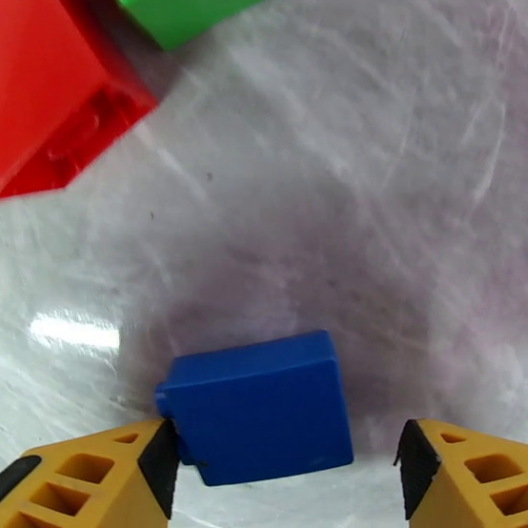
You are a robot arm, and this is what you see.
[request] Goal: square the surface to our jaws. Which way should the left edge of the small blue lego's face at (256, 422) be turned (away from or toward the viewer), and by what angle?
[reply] Turn it 2 degrees away from the viewer.
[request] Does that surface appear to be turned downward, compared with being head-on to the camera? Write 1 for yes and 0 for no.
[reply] 1
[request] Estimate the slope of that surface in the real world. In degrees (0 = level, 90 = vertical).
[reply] 3 degrees.
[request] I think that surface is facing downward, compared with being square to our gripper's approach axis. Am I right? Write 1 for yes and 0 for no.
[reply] 0
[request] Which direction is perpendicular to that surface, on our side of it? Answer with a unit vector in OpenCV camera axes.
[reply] (-0.01, 0.19, -0.98)
